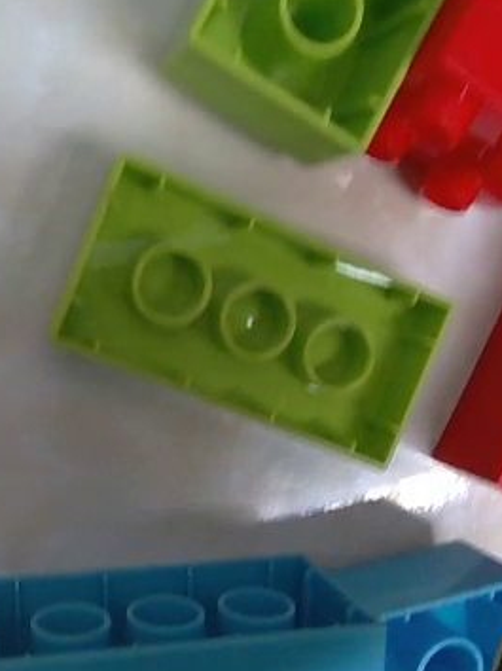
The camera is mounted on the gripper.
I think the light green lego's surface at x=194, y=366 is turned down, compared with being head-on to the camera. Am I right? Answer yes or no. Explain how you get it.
Normal (right, down, forward): x=0.37, y=0.15, z=-0.92
Result: Yes.
